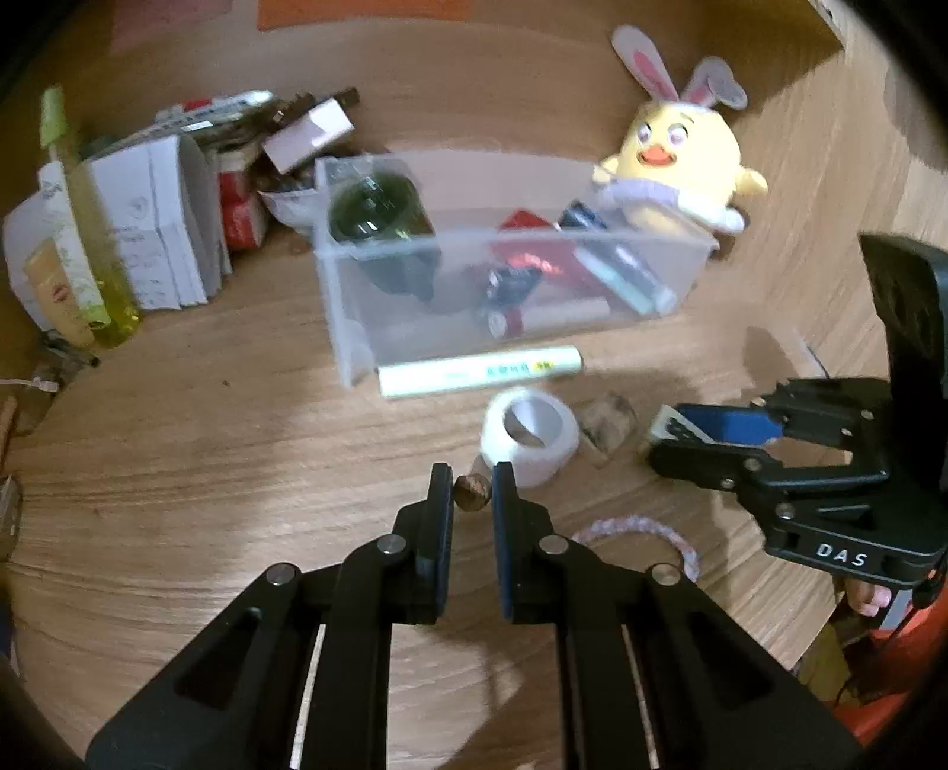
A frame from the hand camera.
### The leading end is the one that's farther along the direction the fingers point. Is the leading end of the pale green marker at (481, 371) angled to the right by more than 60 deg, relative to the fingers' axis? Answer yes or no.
yes

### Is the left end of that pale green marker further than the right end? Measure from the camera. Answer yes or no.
no

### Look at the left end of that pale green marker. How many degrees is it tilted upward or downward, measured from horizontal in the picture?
down by 8 deg

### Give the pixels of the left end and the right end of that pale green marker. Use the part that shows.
(379, 386) and (583, 356)

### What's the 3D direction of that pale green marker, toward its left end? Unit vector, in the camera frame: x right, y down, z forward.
x=-0.96, y=0.15, z=-0.23

